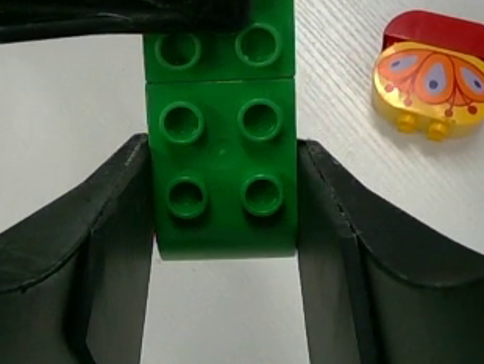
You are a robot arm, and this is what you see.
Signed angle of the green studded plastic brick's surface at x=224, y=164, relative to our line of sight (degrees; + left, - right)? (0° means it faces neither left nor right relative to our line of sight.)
2
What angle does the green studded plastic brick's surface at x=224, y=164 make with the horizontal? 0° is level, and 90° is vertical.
31 degrees
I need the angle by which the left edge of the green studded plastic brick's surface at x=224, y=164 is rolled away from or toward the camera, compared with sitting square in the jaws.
1 degree away
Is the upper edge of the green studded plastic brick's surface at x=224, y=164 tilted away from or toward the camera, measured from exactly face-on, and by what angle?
18 degrees toward
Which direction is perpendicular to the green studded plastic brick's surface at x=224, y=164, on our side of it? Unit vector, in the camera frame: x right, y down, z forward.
x=0.00, y=0.34, z=-0.94
